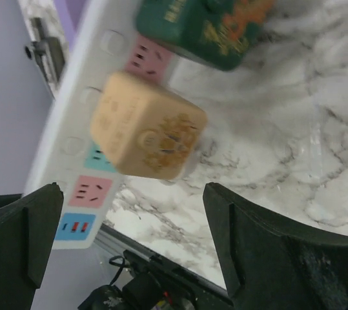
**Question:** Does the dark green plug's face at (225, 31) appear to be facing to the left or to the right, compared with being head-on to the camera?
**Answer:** To the right.

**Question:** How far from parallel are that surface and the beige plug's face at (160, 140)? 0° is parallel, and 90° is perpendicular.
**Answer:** 4°.

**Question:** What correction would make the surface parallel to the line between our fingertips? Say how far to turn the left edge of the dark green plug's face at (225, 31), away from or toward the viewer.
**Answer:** Turn it 20° away from the viewer.

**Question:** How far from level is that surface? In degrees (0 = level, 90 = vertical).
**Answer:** 68°.

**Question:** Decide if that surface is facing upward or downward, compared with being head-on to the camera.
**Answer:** Downward.

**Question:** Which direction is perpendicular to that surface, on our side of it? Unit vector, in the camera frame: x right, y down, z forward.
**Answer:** [0.44, 0.53, -0.72]

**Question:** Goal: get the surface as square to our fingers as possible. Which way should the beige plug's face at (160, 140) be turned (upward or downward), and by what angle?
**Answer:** Turn it 18° downward.

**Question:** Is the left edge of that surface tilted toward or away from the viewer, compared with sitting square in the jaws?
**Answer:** Toward the viewer.

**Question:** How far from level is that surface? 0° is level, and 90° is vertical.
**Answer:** 71°.

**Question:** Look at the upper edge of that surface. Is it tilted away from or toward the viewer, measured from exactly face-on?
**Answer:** Toward the viewer.

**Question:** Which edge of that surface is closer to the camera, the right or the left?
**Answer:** The left edge.

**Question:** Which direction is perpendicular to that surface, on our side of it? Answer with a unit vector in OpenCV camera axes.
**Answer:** [0.49, 0.48, -0.73]

